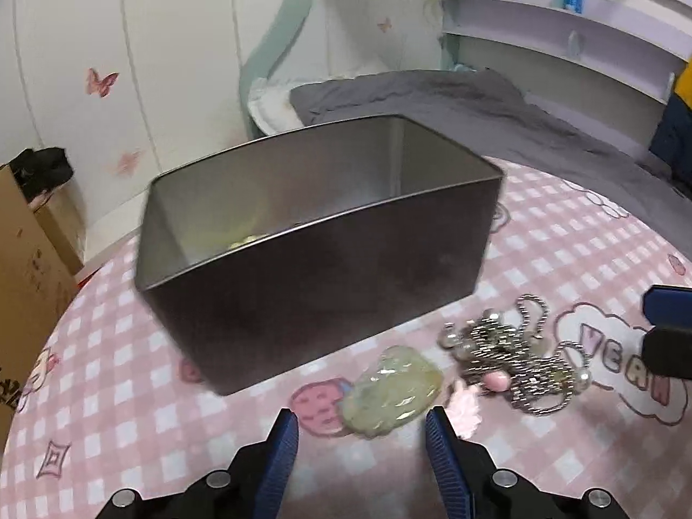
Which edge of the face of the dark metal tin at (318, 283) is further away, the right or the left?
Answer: right
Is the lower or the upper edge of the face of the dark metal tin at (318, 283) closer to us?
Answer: upper
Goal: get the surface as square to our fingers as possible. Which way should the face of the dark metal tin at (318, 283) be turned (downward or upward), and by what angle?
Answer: turn it up by 36 deg
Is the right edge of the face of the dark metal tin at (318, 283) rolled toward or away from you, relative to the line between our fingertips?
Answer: away
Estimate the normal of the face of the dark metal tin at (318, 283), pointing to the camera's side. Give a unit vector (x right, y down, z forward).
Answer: (0.40, 0.57, -0.72)
